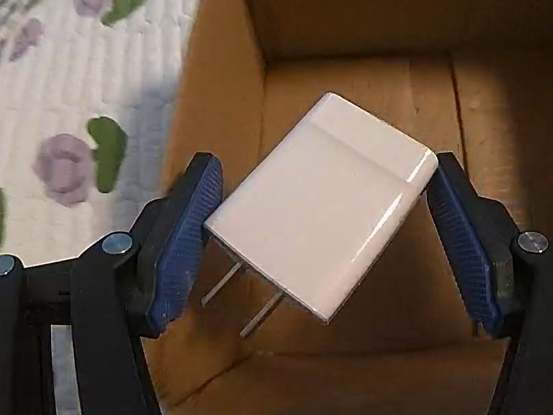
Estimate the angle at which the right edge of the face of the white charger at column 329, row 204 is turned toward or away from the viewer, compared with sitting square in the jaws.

1° away

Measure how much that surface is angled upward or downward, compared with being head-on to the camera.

17° up

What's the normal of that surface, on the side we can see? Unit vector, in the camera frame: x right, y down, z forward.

[-0.07, -0.29, -0.95]

